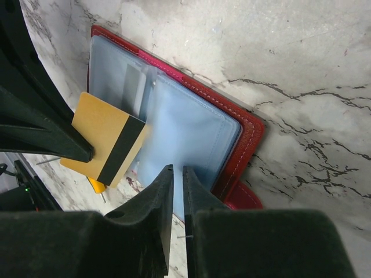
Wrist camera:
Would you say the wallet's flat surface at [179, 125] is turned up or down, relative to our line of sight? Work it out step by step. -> Normal (right, down, forward): x=-0.64, y=0.26, z=-0.72
Result: down
